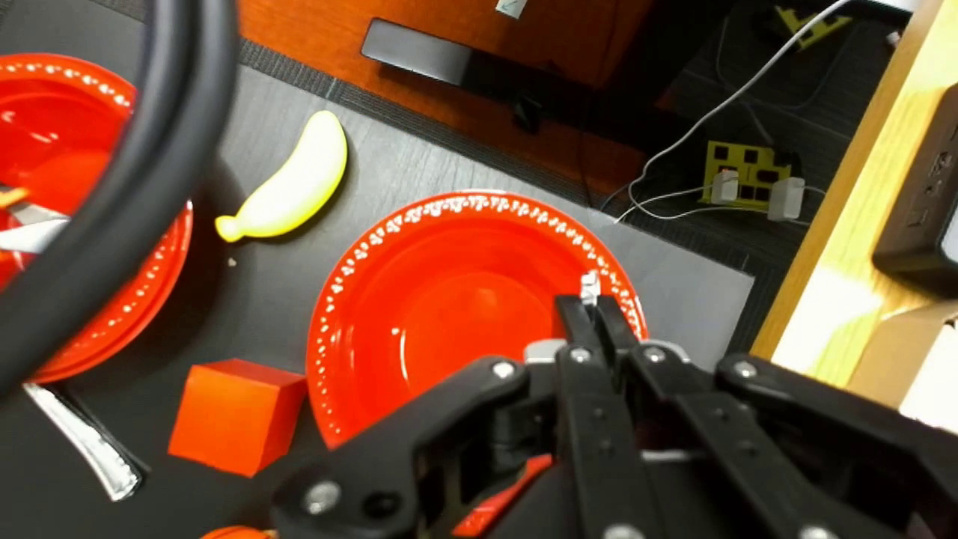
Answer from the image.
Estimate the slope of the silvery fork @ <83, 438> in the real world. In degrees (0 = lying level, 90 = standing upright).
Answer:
3°
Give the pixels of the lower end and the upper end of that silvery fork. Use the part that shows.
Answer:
<134, 492> and <28, 381>
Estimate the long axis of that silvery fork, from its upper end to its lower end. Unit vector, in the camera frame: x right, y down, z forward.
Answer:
(0.69, 0.73, -0.01)
